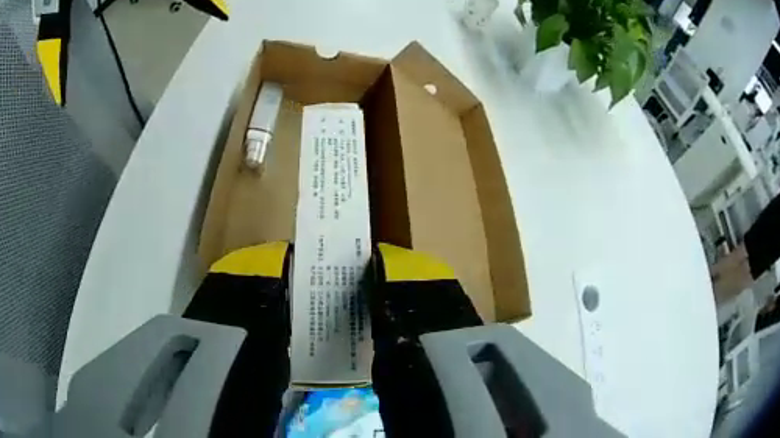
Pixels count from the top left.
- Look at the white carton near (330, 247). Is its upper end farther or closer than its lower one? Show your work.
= Ends: upper (332, 103); lower (327, 388)
Axis, lower to upper (right, down, forward): x=-0.08, y=-0.94, z=0.34
Result: Farther.
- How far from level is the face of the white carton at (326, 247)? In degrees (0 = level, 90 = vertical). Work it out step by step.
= Normal (right, down, forward): x=0.23, y=-0.34, z=-0.91
Up: x=0.34, y=-0.40, z=-0.85
Result: 8 degrees.
